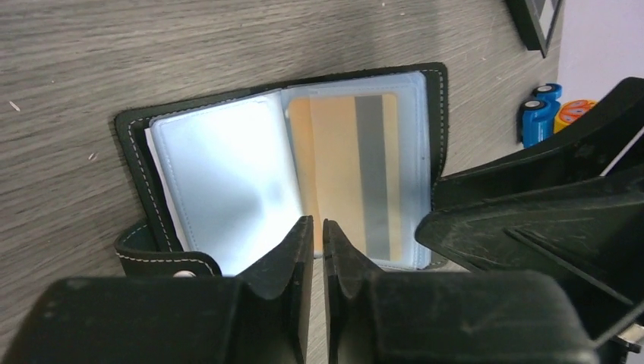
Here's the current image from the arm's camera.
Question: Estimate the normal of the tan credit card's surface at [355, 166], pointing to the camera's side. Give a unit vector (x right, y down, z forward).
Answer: x=-0.38, y=0.36, z=-0.85

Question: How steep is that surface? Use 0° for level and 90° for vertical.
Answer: 66 degrees.

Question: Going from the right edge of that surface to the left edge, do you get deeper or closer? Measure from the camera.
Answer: Deeper.

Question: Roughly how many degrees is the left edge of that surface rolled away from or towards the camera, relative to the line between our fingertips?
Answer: Away by 23 degrees.

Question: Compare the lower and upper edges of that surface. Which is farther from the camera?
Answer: Lower.

